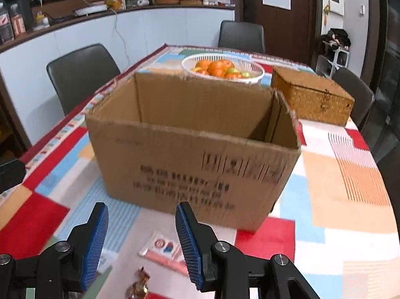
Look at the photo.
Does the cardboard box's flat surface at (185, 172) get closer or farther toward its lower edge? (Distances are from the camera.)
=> farther
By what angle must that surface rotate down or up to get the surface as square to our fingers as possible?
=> turn it up by 30 deg
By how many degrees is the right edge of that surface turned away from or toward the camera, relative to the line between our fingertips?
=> toward the camera by 23 deg
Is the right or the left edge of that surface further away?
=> the left edge
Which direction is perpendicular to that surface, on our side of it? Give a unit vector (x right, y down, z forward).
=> [-0.19, 0.64, -0.75]
